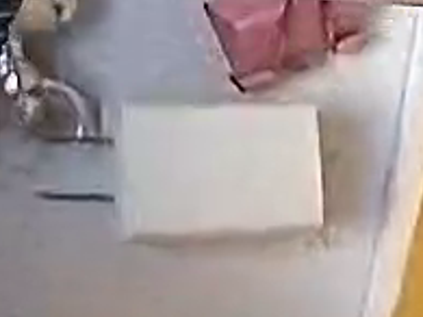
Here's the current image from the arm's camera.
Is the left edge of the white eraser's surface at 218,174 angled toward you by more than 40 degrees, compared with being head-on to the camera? no
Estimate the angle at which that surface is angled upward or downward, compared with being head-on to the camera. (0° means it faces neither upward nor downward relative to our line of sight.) downward by 7 degrees
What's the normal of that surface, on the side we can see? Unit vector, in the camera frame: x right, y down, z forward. x=0.30, y=0.10, z=-0.95
